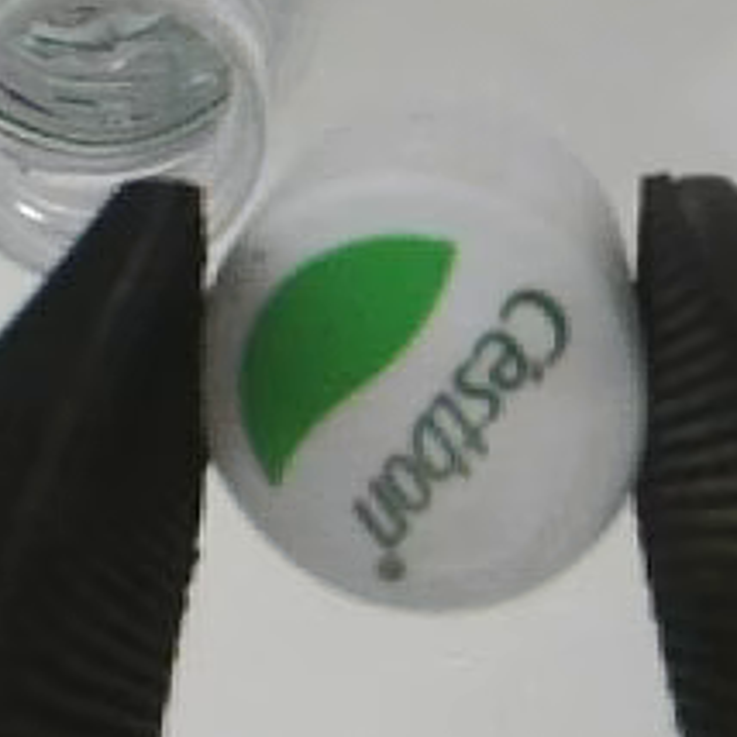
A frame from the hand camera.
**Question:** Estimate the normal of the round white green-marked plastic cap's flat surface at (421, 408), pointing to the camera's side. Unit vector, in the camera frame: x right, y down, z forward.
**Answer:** x=-0.08, y=0.35, z=-0.93

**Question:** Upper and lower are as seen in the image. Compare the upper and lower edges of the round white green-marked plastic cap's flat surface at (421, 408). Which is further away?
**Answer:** lower

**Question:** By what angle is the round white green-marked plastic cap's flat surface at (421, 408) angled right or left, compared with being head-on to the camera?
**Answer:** 3° left

